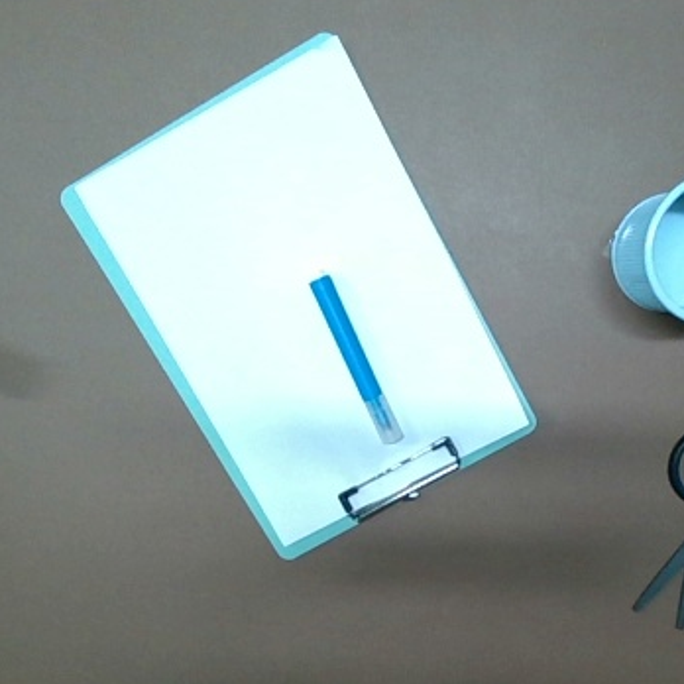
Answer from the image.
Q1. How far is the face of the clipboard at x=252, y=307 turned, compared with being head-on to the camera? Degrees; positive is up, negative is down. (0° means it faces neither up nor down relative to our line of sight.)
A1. -1

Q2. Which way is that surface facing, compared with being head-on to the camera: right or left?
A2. Left

